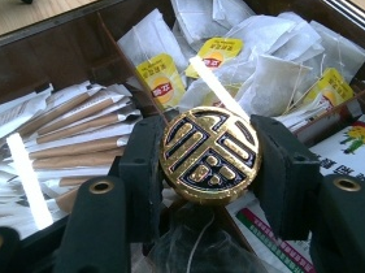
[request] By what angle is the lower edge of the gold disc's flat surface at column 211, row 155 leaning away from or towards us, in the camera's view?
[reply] towards by 24°
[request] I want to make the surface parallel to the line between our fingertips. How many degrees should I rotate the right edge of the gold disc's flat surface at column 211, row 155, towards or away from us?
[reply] turn it away from us by 4°
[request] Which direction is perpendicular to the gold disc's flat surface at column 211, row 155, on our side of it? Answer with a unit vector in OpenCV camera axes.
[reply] x=-0.05, y=-0.47, z=-0.88
